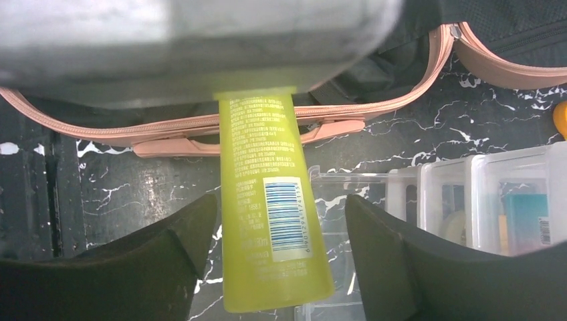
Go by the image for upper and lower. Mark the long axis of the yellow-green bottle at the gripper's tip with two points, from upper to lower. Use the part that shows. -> (x=252, y=96) and (x=279, y=308)
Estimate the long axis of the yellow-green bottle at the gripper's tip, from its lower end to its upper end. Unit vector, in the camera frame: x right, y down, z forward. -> x=-0.15, y=-0.86, z=0.49
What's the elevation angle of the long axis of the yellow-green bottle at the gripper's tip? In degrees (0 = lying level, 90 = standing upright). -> 23 deg
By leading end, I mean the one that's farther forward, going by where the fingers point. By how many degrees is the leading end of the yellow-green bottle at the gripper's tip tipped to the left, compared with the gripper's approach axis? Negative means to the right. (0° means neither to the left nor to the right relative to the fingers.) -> 8
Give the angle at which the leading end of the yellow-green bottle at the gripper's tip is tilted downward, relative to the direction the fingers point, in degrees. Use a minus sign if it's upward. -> -11
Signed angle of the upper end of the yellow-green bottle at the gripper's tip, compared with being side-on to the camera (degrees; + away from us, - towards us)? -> 26
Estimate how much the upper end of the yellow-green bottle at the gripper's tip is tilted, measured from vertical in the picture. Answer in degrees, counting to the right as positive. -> -7
